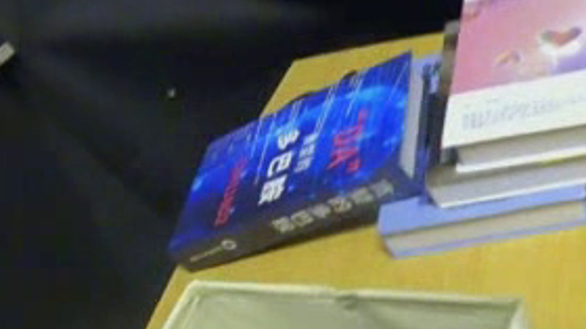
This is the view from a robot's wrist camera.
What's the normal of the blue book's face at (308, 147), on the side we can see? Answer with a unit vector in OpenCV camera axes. (-0.61, -0.61, -0.50)
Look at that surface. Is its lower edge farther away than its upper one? No
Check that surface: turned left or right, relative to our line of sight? Left
